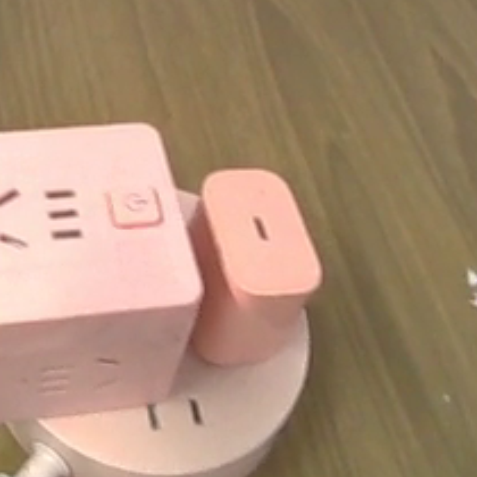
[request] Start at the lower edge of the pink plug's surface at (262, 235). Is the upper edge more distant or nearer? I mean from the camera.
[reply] more distant
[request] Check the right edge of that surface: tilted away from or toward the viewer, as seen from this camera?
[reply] away
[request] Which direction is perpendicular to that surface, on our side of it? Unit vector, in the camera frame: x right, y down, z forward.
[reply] x=0.23, y=-0.56, z=-0.80
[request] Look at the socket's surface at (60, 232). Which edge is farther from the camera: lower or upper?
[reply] upper
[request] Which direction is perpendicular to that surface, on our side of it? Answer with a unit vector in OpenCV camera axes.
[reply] x=0.21, y=-0.55, z=-0.81
